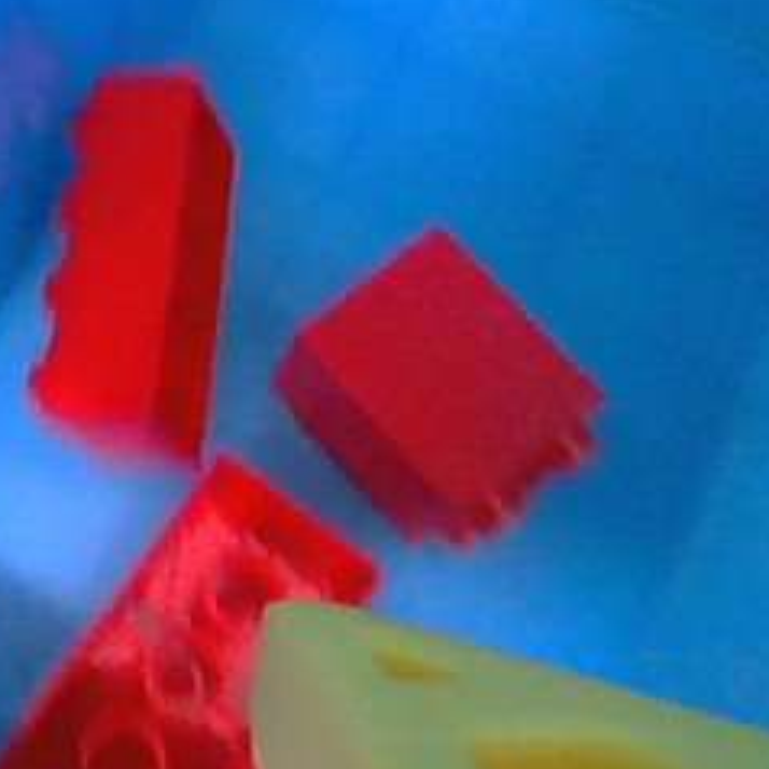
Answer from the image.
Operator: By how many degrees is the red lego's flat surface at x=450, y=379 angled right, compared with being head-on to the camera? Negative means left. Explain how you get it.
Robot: Normal (right, down, forward): (0.25, -0.24, -0.94)
Result: 18
